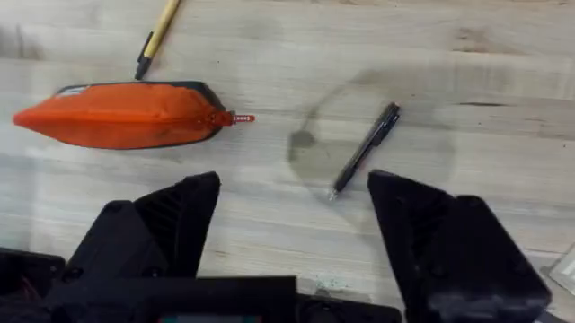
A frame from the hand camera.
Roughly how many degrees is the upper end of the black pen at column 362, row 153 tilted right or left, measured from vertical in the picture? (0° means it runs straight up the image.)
37° right

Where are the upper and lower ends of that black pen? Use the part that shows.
column 398, row 105 and column 328, row 198

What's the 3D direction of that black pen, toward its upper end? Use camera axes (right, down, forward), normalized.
[0.54, -0.80, -0.27]

